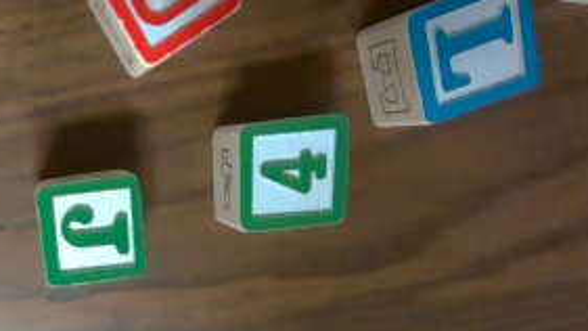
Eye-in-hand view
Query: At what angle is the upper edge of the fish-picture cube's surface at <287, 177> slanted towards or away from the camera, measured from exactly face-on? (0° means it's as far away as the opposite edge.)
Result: 4° towards
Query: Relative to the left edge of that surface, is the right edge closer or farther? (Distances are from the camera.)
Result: farther
